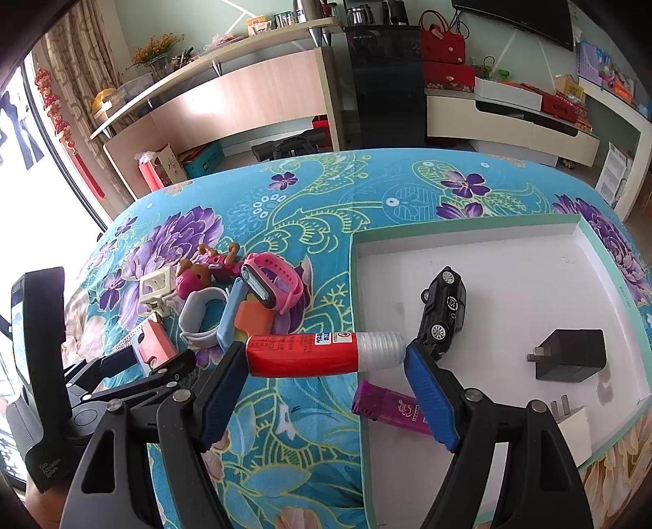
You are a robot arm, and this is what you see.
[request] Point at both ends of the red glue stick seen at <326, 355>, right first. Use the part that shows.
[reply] <405, 348> and <246, 357>
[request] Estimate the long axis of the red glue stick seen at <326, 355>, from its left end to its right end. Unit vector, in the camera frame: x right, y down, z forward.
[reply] [1.00, -0.05, 0.03]
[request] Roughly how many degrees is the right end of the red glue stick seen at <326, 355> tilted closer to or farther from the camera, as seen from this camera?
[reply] 1 degree farther from the camera
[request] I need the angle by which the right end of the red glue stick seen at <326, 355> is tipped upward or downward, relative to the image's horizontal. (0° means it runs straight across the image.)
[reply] 3 degrees upward
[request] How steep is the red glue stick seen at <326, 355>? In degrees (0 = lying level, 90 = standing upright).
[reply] 10 degrees
